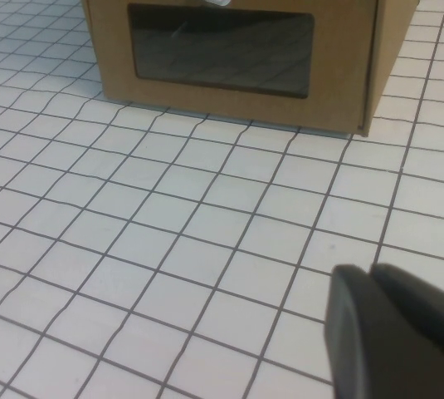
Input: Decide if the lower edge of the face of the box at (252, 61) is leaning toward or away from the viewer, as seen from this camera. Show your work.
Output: Normal (right, down, forward): [-0.40, 0.62, -0.68]
Result: away
